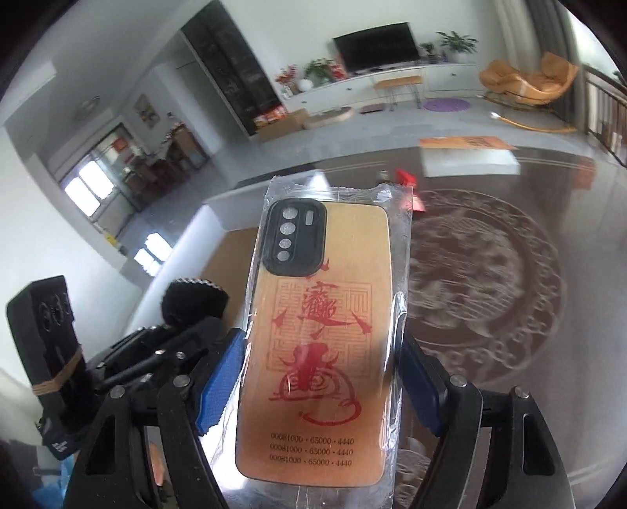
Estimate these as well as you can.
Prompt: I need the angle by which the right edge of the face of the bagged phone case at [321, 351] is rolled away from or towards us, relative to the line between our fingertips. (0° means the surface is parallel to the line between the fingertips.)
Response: Towards us by 3 degrees.

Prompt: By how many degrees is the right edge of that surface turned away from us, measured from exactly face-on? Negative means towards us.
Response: -1

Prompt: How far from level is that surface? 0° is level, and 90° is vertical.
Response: 27 degrees.

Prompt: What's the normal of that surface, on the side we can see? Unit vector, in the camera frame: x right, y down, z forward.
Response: [-0.05, -0.42, -0.90]

